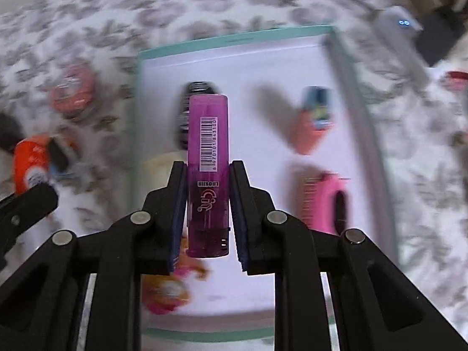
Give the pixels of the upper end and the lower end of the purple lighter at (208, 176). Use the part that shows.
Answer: (208, 94) and (207, 257)
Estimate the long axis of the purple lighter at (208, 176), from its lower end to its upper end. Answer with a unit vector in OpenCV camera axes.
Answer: [-0.01, -1.00, 0.01]
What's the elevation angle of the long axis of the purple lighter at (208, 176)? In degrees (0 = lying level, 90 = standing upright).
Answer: 11 deg
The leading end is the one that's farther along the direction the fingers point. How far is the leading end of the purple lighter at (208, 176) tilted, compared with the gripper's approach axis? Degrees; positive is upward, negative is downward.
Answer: 58
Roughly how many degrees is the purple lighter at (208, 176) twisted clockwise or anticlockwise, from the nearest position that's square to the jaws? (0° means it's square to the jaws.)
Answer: 1 deg clockwise
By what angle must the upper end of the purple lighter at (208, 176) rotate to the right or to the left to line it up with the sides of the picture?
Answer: Turn it 1 deg to the left
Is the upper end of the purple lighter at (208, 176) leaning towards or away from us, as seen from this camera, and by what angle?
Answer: 0 deg
